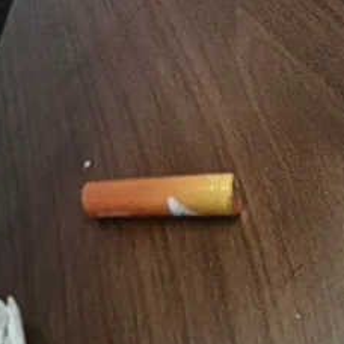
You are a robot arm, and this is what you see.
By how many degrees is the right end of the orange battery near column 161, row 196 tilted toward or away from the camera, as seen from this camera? 23 degrees toward
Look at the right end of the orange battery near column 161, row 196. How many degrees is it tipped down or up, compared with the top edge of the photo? 3 degrees up
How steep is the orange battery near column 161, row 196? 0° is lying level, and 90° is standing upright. 1 degree
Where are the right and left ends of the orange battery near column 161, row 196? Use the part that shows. column 240, row 193 and column 83, row 201
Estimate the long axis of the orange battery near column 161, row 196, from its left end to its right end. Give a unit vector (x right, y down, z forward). x=0.93, y=-0.09, z=-0.36
